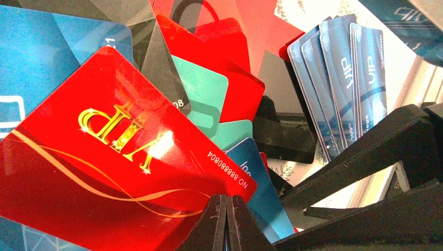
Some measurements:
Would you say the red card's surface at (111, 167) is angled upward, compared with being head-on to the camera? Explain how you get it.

Normal (right, down, forward): (0.55, 0.16, -0.82)
Result: no

